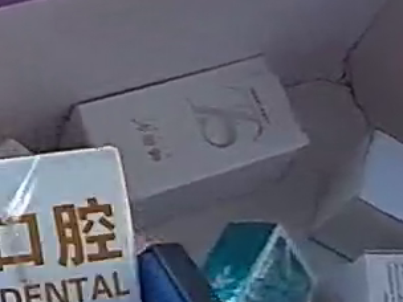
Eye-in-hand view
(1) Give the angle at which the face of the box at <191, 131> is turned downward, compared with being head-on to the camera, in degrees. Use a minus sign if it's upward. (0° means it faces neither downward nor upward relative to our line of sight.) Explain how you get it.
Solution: Normal (right, down, forward): [0.29, -0.44, -0.85]
Result: -28
